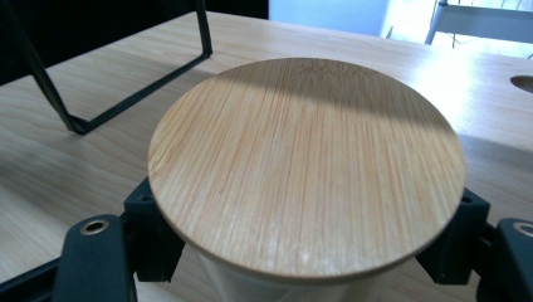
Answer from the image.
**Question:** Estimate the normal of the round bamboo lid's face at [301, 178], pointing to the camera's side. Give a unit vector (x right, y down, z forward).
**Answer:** x=-0.01, y=-0.74, z=-0.68

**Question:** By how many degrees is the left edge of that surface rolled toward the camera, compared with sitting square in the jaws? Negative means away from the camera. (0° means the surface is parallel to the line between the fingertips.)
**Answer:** -1

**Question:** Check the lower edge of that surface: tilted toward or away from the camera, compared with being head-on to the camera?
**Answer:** Toward the camera

